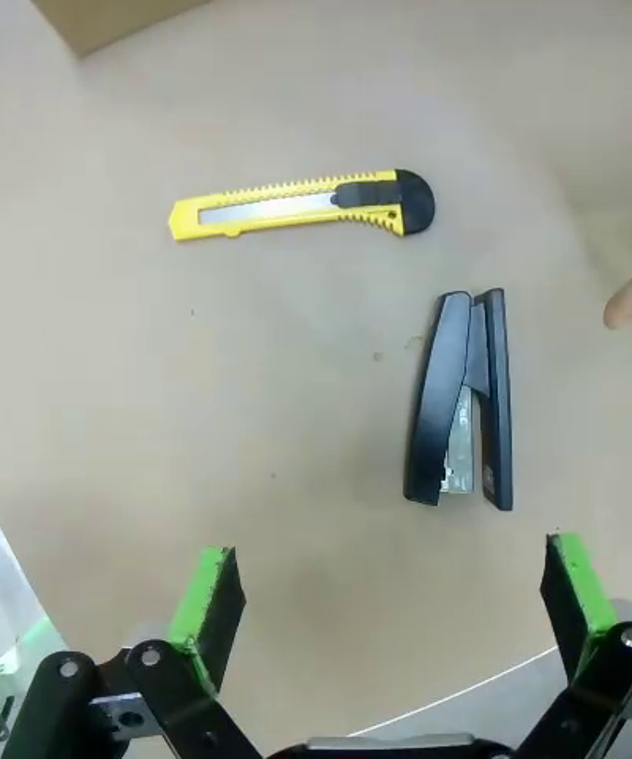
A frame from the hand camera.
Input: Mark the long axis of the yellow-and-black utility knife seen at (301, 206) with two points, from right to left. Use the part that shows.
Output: (433, 195) and (169, 222)
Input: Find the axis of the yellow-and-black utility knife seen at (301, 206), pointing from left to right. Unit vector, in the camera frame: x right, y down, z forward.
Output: (0.99, -0.09, -0.05)
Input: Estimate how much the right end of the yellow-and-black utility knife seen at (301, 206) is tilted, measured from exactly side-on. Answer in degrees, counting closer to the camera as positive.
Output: 3
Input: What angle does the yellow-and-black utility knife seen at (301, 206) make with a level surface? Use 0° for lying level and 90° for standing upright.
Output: 2°
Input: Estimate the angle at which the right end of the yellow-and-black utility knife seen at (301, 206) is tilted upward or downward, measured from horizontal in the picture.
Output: upward by 6°
